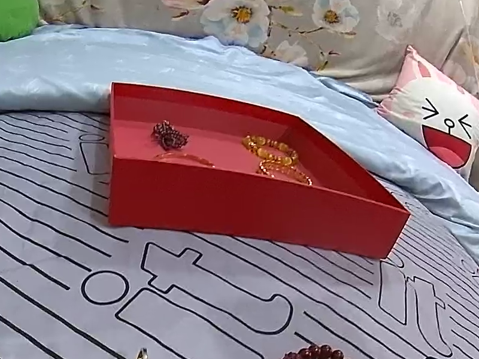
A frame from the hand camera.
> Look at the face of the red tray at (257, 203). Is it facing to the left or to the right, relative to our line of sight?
right
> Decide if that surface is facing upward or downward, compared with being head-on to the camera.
down
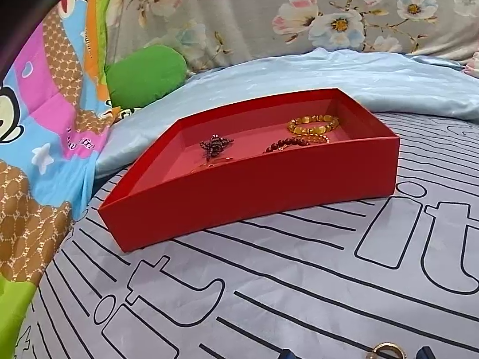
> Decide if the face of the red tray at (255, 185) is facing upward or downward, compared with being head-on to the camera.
down
